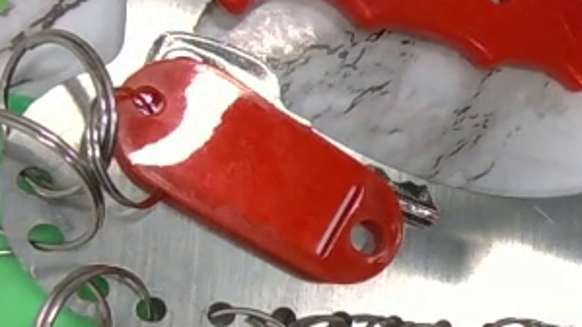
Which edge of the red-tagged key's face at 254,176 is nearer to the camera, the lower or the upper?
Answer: The lower edge.
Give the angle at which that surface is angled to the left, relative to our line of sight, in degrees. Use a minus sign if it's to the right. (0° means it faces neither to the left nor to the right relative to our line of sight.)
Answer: -10
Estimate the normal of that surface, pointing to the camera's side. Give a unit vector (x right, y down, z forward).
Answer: (0.22, -0.18, -0.96)
